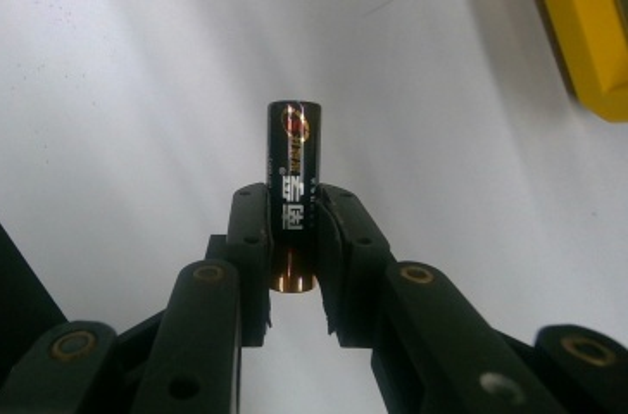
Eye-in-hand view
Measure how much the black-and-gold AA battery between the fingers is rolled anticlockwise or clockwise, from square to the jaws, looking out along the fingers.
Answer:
anticlockwise by 2 degrees
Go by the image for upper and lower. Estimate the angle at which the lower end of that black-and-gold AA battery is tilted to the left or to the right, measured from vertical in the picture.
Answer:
right by 1 degree
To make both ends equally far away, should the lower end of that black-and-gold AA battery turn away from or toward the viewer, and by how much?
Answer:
turn it toward the viewer by 6 degrees
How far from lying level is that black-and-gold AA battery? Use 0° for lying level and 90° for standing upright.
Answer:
3 degrees
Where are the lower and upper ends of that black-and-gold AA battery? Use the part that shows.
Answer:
<295, 290> and <292, 100>
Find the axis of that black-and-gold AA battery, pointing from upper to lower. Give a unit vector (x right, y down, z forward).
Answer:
[0.01, 0.99, 0.13]
